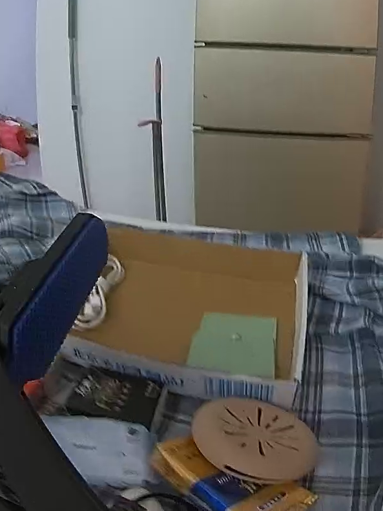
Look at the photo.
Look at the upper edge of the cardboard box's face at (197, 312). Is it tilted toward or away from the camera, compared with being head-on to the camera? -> Away from the camera
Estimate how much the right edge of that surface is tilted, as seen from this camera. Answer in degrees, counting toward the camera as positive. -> 2
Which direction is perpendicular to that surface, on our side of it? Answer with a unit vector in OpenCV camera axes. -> x=-0.02, y=-0.84, z=-0.54
